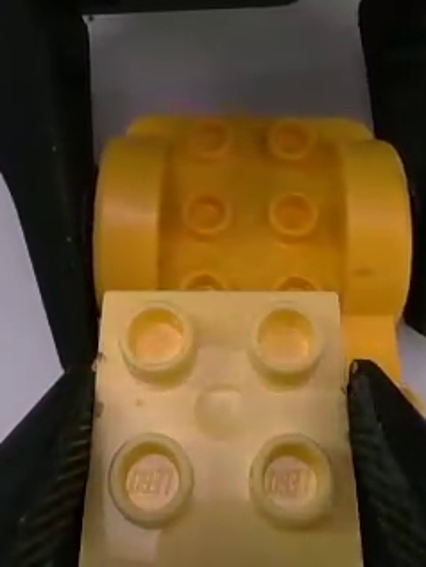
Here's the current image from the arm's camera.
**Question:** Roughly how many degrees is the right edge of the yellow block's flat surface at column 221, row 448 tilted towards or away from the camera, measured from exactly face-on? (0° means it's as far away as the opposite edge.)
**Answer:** 1 degree away from the camera

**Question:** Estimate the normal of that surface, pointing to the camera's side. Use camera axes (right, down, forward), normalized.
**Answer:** x=0.00, y=-0.32, z=-0.95

